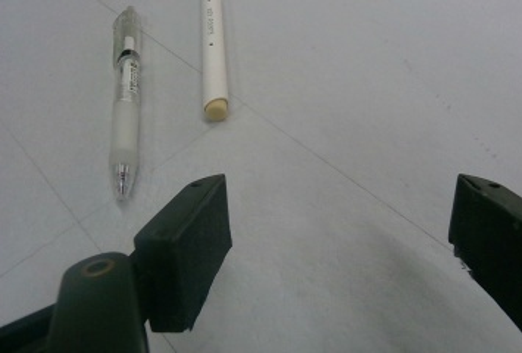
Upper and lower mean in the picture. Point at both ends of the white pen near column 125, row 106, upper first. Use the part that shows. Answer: column 129, row 5 and column 122, row 199
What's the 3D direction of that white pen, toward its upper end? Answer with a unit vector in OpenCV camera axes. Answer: (-0.20, -0.80, 0.56)
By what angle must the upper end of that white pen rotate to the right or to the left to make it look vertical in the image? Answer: Turn it left by 2°.
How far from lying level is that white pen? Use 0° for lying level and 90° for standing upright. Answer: 0°.
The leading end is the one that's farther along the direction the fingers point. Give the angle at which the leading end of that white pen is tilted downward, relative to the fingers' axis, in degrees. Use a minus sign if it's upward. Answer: -39
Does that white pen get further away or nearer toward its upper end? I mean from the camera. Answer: Further away.
